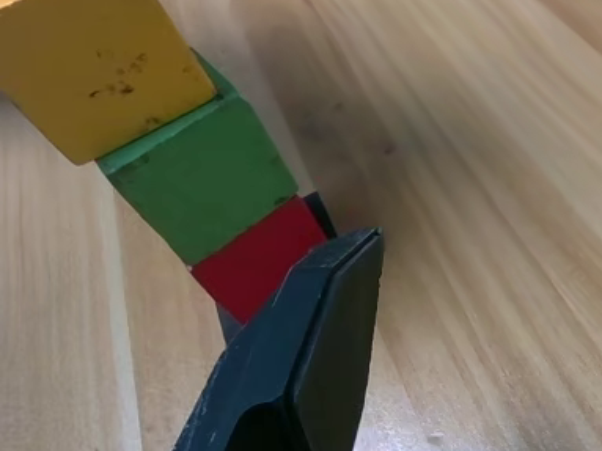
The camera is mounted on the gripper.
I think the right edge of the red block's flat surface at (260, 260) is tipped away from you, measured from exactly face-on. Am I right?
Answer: yes
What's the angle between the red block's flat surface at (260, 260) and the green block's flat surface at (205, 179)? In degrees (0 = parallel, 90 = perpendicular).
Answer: 4 degrees
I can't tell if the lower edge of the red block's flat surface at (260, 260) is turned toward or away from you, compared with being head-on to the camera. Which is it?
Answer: away from me
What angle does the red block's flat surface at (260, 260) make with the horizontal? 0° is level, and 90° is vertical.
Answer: 89 degrees
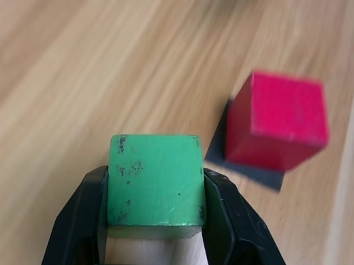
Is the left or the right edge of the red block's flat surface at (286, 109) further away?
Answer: the right edge
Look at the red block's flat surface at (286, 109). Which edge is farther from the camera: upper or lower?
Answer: the upper edge
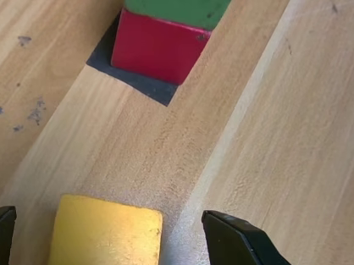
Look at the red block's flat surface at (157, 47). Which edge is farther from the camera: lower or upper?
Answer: the lower edge
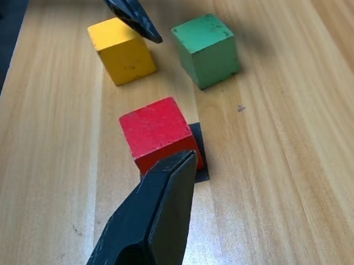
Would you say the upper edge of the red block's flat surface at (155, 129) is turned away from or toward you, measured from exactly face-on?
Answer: away from me
